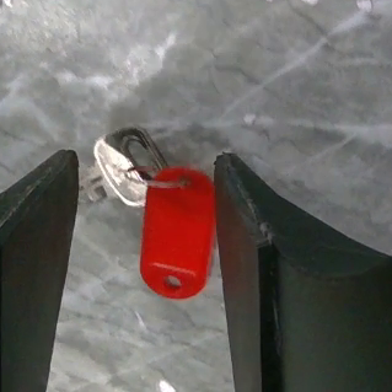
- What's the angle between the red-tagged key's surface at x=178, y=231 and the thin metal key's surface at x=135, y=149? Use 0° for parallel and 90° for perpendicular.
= 4°
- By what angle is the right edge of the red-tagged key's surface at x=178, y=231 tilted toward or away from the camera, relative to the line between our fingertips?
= 12° toward the camera
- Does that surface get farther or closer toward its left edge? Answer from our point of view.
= Farther
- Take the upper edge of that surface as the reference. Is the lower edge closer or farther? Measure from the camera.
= Farther
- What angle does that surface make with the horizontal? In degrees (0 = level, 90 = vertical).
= 9°
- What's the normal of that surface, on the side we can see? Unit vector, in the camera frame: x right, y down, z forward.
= (-0.16, 0.37, -0.91)
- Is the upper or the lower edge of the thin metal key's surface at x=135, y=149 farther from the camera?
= The lower edge
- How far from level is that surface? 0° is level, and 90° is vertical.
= 5°
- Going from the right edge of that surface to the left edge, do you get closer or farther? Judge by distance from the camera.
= Farther
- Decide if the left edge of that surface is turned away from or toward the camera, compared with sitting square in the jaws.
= Away from the camera
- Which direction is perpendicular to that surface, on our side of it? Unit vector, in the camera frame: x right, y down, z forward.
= (-0.21, 0.40, -0.89)
